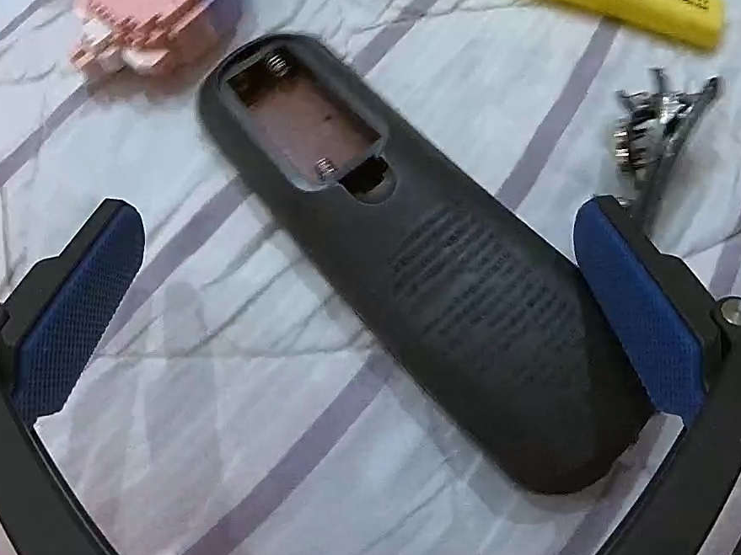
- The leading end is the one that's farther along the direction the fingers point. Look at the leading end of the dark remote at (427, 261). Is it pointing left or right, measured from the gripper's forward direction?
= Left.
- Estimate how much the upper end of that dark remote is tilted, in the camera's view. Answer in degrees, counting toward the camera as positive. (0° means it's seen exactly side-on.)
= -22
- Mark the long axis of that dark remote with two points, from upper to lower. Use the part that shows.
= (243, 42) and (619, 462)
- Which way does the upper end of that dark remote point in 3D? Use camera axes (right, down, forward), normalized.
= (-0.58, -0.75, 0.32)
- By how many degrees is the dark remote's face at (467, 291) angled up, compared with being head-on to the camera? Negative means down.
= 8
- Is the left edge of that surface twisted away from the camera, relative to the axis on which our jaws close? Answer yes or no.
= Yes.
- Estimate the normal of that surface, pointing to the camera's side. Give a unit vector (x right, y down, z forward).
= (-0.25, -0.17, -0.95)
